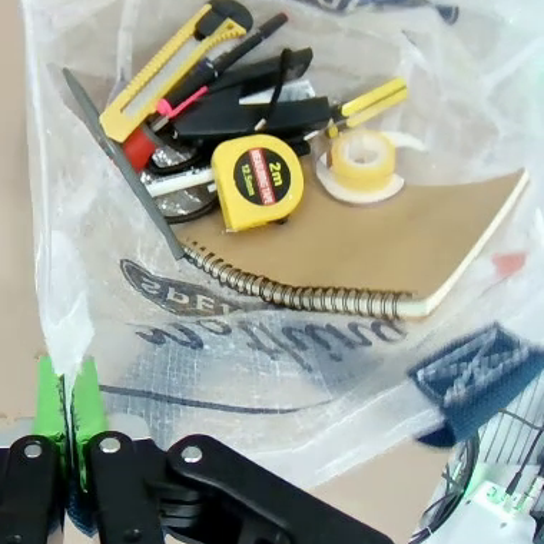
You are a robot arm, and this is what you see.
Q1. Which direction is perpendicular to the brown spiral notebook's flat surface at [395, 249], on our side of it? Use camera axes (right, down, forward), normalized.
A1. x=-0.38, y=-0.86, z=-0.35

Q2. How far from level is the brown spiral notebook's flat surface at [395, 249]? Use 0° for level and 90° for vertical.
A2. 84 degrees

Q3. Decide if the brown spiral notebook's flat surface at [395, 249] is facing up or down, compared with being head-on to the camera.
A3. Up

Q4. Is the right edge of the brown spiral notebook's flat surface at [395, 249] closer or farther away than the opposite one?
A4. Closer

